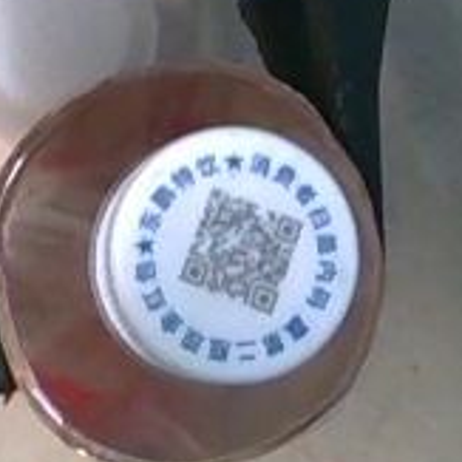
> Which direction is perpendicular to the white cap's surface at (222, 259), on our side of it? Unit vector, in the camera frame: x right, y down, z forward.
x=0.14, y=-0.02, z=-0.99
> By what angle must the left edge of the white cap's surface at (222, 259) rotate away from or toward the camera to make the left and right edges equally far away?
turn it 8° away from the camera
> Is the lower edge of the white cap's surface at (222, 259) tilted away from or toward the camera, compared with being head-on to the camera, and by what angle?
0°
